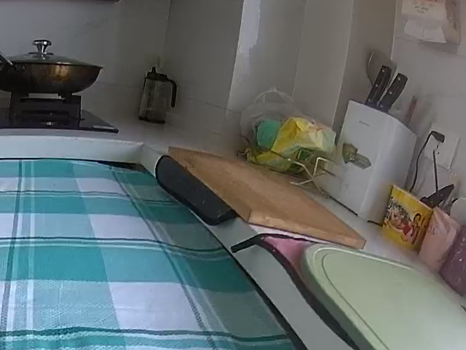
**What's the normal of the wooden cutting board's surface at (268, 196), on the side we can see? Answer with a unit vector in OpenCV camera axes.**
x=0.27, y=-0.94, z=-0.20

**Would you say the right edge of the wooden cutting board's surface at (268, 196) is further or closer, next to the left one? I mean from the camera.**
Further.

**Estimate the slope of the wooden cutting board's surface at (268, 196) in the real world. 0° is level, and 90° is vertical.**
0°.

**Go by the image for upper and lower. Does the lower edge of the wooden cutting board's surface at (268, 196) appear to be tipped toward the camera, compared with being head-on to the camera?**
Yes.

